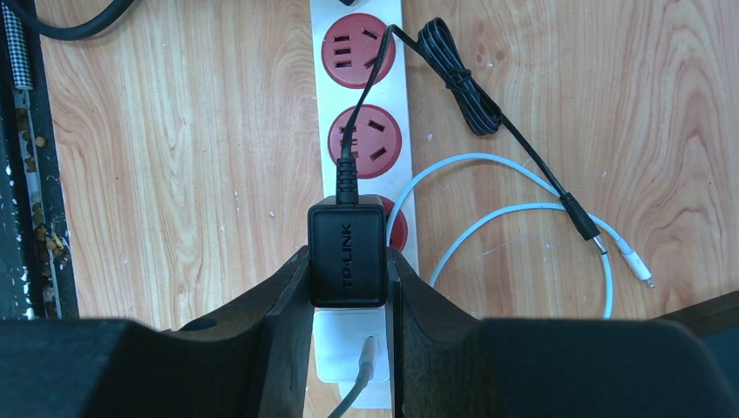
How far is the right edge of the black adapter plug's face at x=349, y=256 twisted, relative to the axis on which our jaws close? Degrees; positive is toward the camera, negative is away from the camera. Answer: 2
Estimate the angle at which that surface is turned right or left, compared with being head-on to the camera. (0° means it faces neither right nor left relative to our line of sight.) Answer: 4 degrees left
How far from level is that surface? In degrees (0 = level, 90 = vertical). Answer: 5 degrees
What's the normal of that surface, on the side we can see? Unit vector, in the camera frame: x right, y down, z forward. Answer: (-0.02, 0.06, -1.00)
